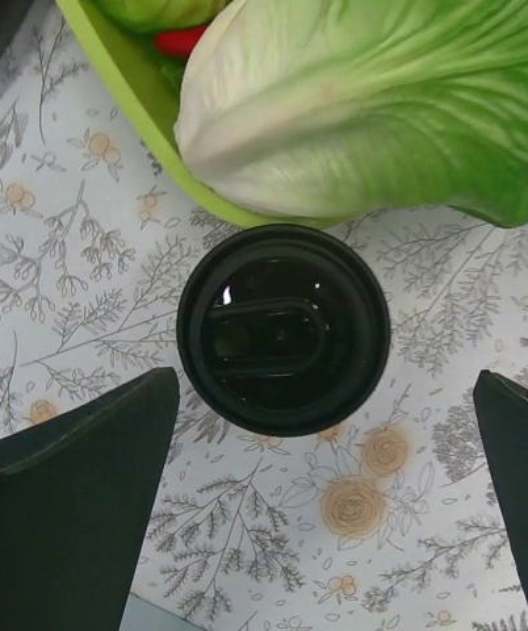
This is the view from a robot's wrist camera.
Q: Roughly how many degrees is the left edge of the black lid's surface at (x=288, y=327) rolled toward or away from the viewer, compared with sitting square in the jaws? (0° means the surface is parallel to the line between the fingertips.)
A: 0 degrees.
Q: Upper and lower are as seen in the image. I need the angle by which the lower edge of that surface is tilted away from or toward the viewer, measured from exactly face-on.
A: Away by 9 degrees.
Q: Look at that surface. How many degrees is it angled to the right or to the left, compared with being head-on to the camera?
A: Left by 5 degrees.
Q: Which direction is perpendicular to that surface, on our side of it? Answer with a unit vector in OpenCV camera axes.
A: x=-0.14, y=0.13, z=-0.98
